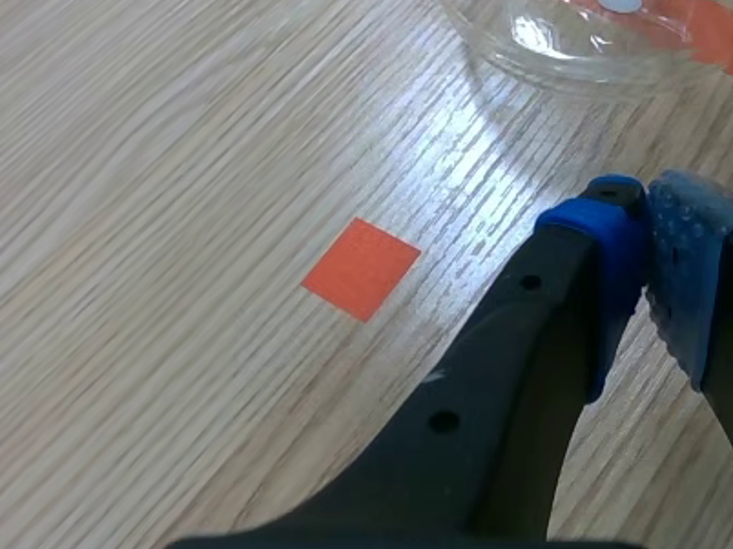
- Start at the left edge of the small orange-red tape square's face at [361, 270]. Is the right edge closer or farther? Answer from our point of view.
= closer
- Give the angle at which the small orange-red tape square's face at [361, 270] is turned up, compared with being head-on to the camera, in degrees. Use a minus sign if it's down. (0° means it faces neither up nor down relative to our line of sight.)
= 24
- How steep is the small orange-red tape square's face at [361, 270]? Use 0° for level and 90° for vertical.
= 0°
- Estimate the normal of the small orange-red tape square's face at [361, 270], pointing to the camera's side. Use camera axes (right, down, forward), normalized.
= [-0.35, -0.38, -0.86]
